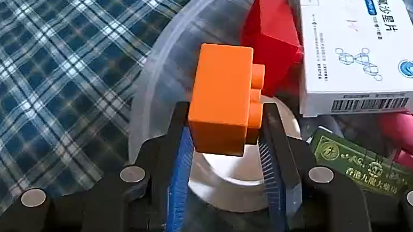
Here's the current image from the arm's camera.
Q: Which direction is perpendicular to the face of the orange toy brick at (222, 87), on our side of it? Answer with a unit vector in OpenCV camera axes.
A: x=-0.05, y=-0.39, z=-0.92
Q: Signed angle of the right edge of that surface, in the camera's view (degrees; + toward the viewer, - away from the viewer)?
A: 1
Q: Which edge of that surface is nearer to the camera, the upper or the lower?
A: The lower edge.
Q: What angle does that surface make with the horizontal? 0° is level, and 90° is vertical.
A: 1°.
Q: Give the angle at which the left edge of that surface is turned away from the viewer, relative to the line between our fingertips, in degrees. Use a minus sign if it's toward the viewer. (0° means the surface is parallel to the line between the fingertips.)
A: 1
